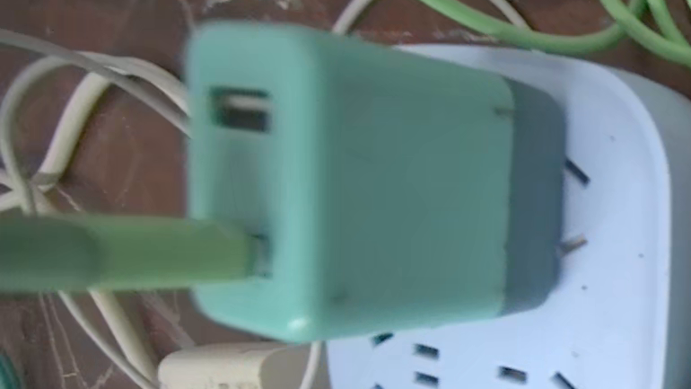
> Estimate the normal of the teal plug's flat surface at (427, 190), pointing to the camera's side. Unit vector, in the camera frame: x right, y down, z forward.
(0.59, 0.09, -0.80)
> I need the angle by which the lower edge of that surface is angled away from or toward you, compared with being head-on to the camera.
6 degrees away from me.
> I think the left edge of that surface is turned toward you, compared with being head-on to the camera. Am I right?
Yes.
